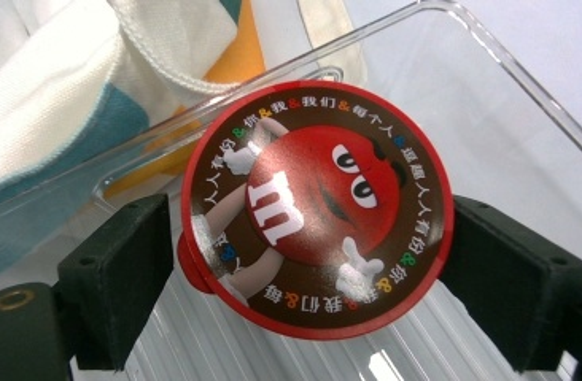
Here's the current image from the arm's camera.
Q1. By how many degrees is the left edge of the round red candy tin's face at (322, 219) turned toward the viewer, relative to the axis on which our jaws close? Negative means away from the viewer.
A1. 0

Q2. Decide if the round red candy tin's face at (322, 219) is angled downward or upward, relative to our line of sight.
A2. Up.

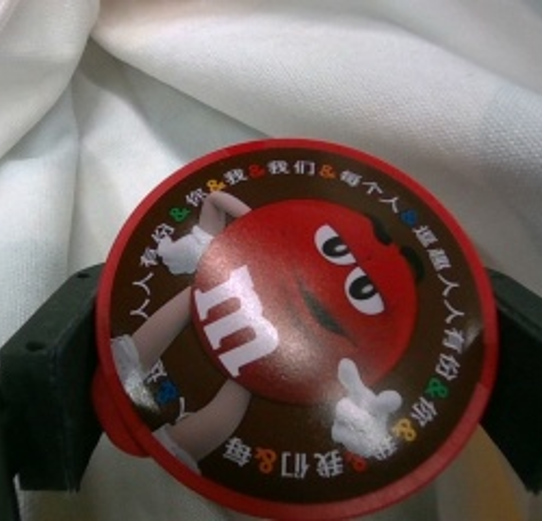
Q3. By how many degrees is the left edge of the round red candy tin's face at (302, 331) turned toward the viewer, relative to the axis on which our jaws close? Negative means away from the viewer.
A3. -1

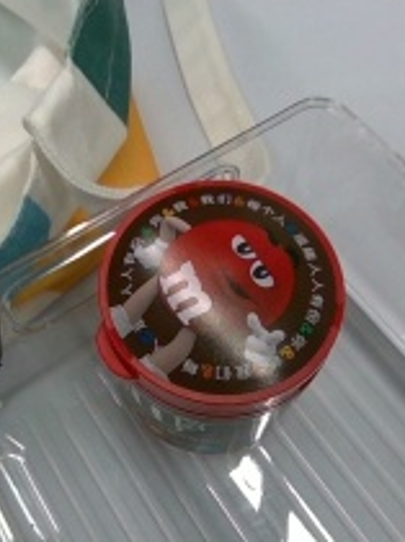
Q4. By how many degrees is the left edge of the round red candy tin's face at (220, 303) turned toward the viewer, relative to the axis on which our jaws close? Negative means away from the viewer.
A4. -1

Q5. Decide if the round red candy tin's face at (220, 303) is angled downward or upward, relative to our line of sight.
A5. Up.

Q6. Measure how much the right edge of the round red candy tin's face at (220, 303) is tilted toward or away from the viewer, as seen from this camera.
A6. Away by 3 deg.

